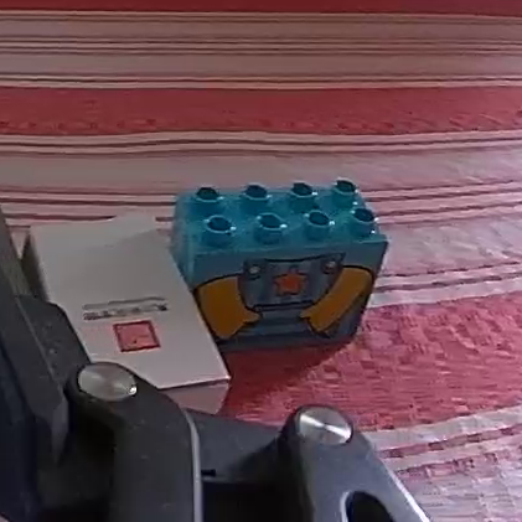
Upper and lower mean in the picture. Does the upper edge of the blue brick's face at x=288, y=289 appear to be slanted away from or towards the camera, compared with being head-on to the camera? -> towards the camera
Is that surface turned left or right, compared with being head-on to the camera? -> right
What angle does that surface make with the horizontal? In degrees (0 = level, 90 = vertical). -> 86°
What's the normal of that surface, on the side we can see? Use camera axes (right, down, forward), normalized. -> [0.29, 0.55, -0.78]
